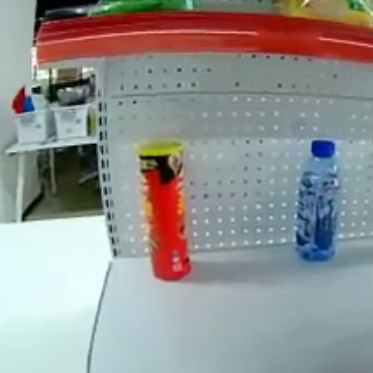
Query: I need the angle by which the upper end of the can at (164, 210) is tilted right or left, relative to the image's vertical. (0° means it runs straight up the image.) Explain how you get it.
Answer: Ends: upper (160, 140); lower (172, 279)
Result: 5° left
